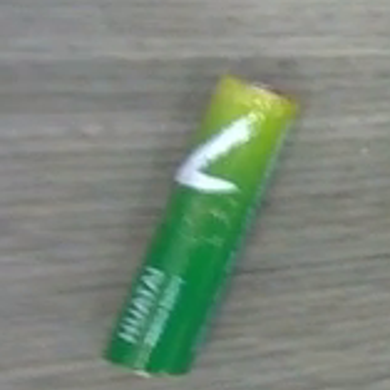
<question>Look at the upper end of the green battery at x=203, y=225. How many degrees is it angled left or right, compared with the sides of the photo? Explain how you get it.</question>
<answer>Ends: upper x=260, y=86; lower x=142, y=373
Result: 22° right.</answer>
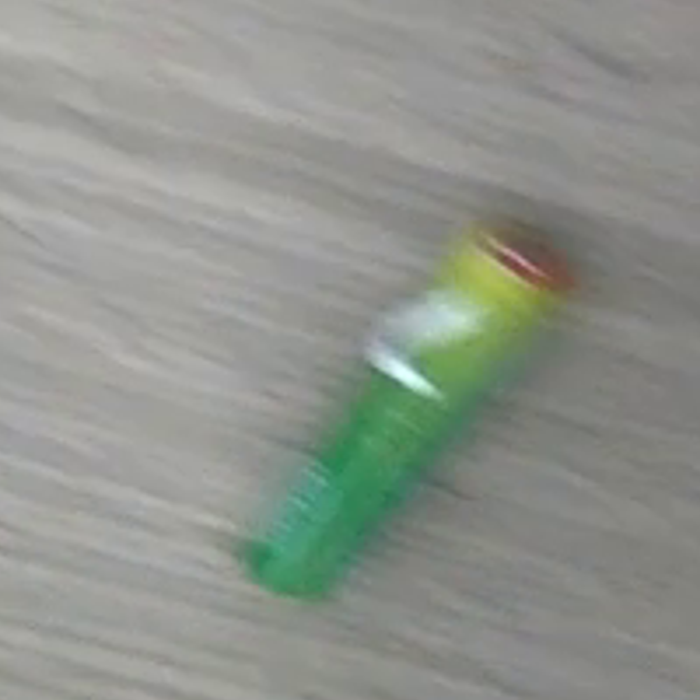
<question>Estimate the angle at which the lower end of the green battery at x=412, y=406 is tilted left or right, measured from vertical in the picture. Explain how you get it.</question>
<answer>Ends: lower x=266, y=588; upper x=549, y=236
Result: 39° left.</answer>
